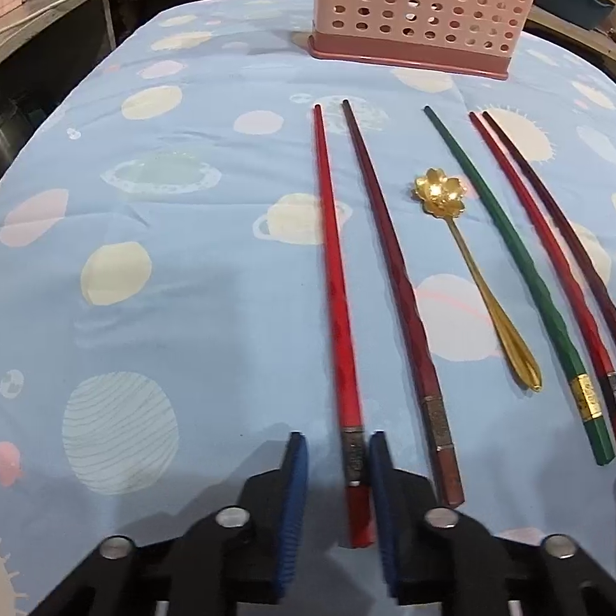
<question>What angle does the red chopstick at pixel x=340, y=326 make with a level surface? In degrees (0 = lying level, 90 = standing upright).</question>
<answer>0 degrees</answer>
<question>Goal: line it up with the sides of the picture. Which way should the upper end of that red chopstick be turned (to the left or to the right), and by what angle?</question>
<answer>turn it to the right by 6 degrees</answer>
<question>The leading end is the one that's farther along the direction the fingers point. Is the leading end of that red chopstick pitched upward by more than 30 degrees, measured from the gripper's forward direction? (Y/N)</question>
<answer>Y</answer>
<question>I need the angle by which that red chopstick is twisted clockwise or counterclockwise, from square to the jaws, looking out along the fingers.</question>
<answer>counterclockwise by 7 degrees</answer>
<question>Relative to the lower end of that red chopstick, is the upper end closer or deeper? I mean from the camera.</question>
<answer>deeper</answer>
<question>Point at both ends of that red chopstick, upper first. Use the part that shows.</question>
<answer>x=316, y=106 and x=363, y=547</answer>
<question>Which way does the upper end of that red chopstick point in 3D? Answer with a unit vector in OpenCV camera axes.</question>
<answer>x=-0.05, y=-0.86, z=0.51</answer>
